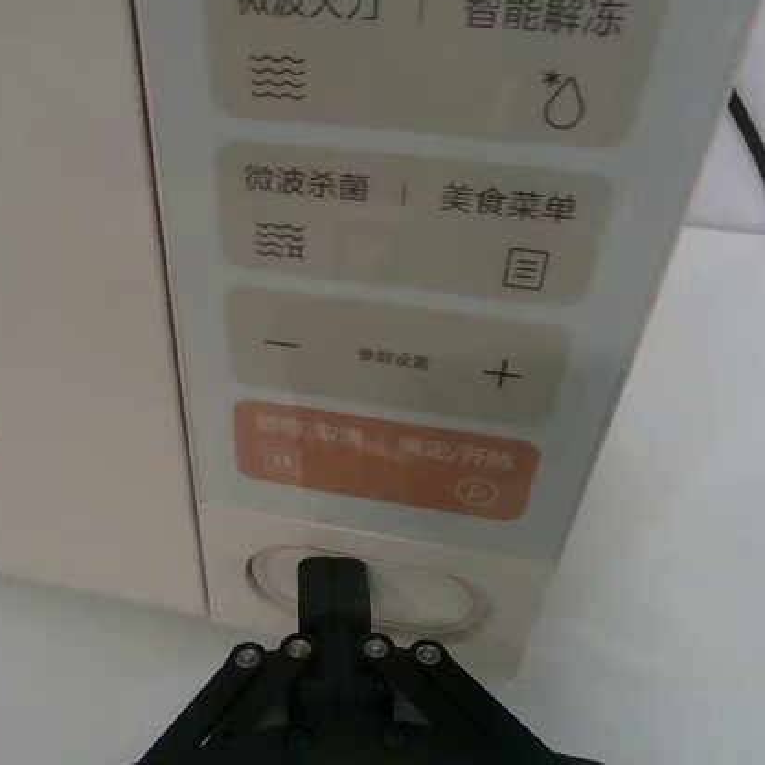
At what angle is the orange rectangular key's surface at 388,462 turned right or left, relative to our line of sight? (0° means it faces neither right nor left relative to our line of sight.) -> Left by 10 degrees
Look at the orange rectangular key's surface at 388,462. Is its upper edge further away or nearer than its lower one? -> Nearer
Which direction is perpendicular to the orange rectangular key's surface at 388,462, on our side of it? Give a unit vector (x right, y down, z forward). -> [-0.12, 0.64, -0.76]
